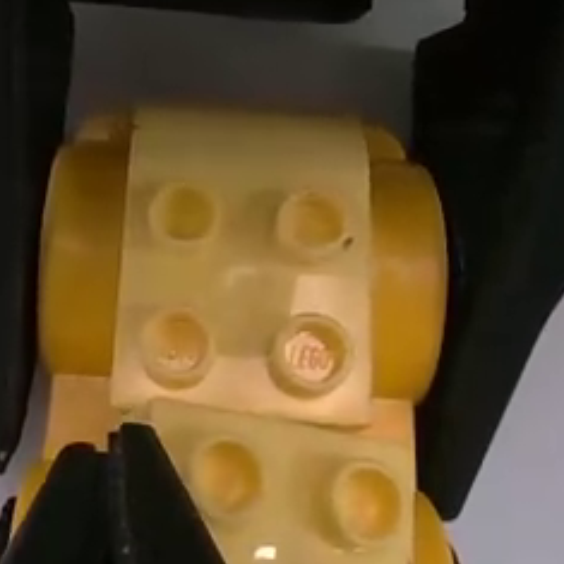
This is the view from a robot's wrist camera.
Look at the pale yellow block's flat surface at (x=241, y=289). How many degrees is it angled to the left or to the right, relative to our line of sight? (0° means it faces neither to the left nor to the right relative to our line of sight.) 8 degrees right
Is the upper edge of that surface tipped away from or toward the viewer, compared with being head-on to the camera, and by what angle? 9 degrees away
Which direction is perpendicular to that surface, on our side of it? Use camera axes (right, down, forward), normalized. (0.17, -0.16, -0.97)
